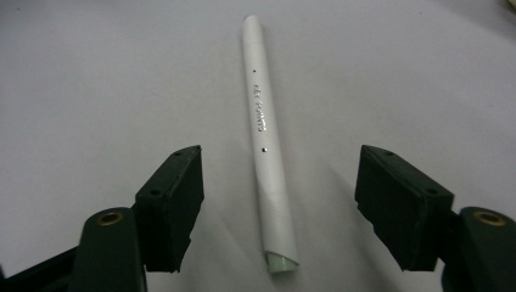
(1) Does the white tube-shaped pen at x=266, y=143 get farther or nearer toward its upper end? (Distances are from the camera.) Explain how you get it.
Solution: Ends: upper x=250, y=15; lower x=283, y=271
Axis, lower to upper (right, down, forward): [-0.09, -0.86, 0.50]
Result: farther
